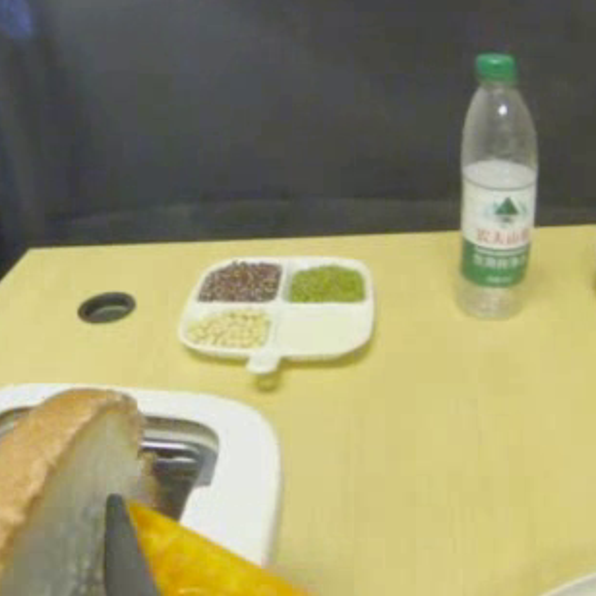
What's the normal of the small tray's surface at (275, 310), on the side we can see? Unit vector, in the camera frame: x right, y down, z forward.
[-0.05, -0.84, -0.54]
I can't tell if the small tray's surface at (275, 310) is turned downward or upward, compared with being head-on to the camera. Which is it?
up
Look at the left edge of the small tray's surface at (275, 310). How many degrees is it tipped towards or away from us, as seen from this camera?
7 deg away
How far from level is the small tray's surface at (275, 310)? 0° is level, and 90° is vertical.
1 deg
